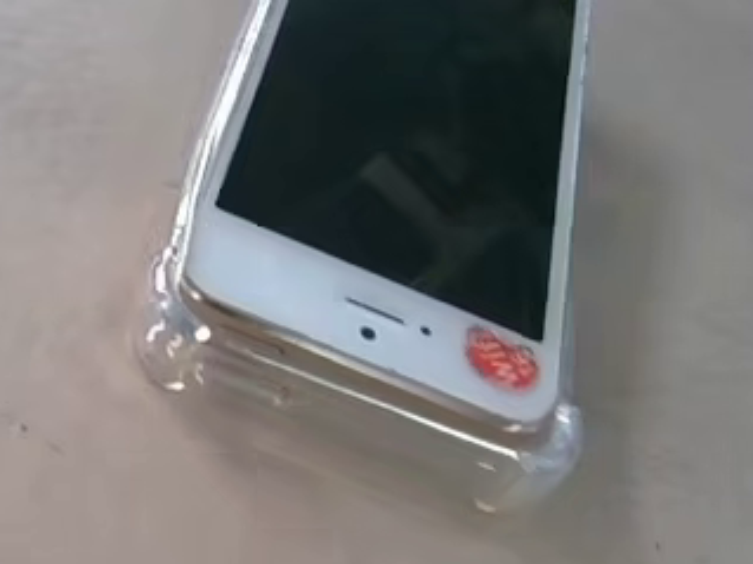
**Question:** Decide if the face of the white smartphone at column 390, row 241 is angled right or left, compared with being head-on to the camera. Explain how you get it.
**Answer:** Normal (right, down, forward): [0.41, -0.60, -0.68]
Result: Right

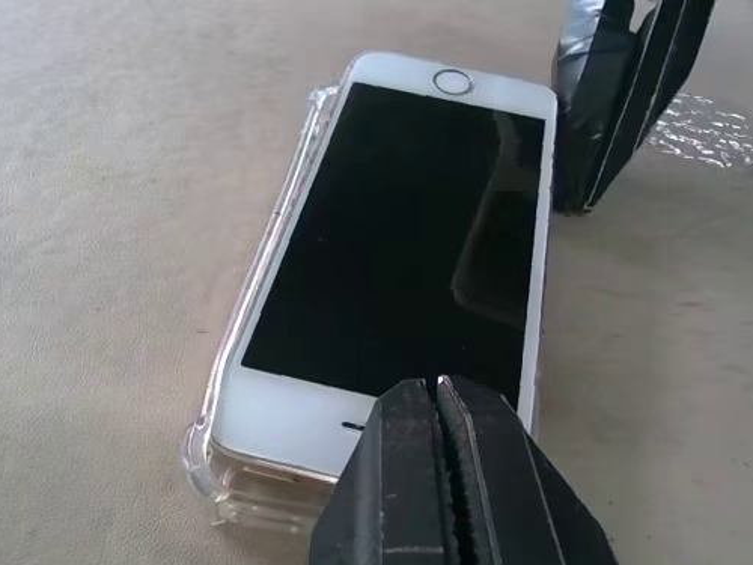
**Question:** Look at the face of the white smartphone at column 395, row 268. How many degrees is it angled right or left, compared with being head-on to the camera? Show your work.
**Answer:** Normal (right, down, forward): [0.10, -0.62, -0.78]
Result: Right by 9°

